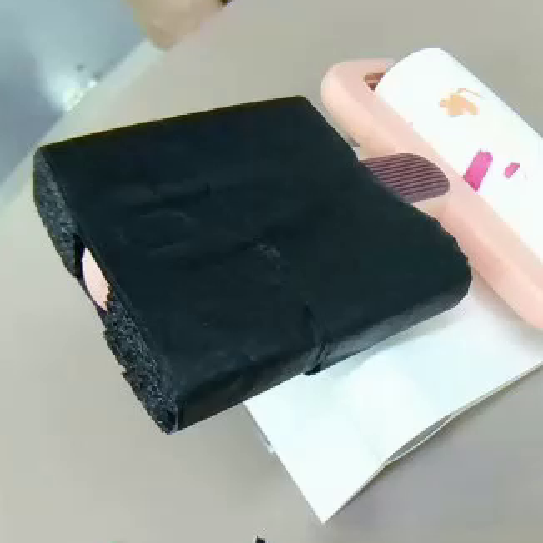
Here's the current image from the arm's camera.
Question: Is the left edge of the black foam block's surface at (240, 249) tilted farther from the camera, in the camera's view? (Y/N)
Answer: N

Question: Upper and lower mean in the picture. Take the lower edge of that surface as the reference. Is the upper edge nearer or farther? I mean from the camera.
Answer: farther

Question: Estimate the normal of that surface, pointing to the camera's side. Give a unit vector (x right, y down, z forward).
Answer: x=0.21, y=-0.63, z=-0.74

